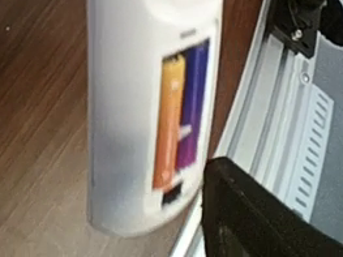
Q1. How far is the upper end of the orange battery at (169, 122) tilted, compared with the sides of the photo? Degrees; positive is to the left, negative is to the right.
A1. -5

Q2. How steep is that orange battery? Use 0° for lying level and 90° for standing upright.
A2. 42 degrees

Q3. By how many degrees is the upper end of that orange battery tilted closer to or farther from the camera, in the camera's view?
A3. Closer by 34 degrees

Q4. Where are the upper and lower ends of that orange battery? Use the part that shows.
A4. (174, 55) and (162, 189)

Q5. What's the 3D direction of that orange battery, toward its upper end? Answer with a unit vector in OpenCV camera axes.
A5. (0.06, -0.83, -0.56)

